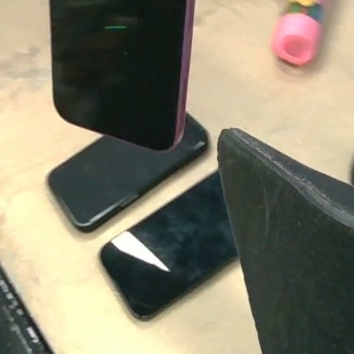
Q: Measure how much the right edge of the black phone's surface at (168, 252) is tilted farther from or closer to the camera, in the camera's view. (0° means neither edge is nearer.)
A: 8° closer to the camera
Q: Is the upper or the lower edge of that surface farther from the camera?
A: The upper edge
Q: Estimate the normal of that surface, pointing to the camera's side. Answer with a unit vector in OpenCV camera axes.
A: [-0.12, -0.51, -0.85]
